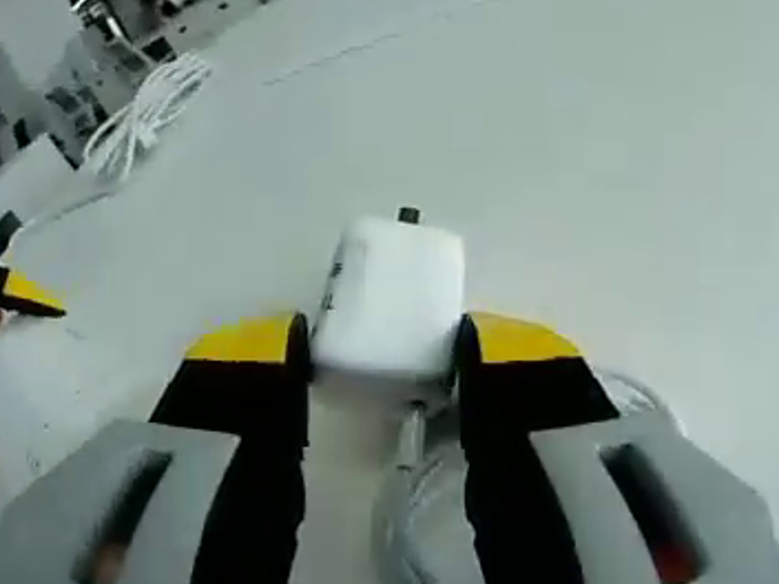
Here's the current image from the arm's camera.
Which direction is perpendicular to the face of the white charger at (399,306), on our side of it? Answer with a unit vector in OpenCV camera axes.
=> (0.11, -0.51, -0.85)
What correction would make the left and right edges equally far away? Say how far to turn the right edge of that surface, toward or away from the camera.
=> turn it toward the camera by 8°
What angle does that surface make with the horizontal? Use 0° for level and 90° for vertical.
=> 33°
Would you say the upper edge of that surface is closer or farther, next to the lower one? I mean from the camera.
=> farther
